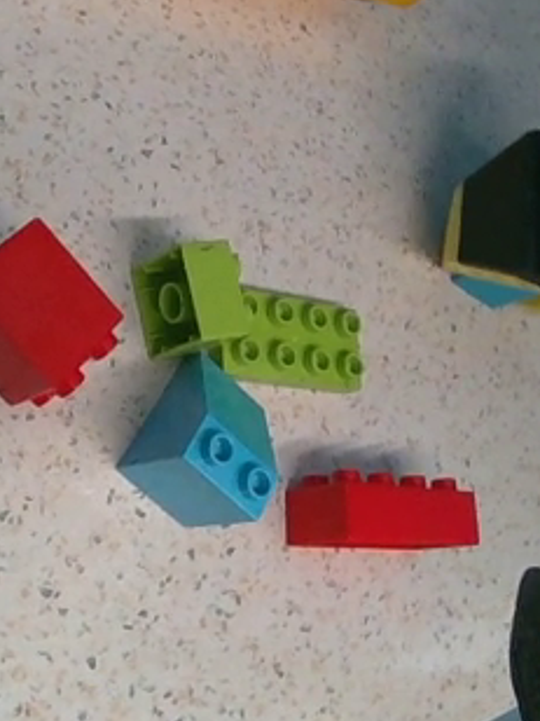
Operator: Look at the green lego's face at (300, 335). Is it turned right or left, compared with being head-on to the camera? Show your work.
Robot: Normal (right, down, forward): (0.62, -0.19, -0.76)
Result: Right.
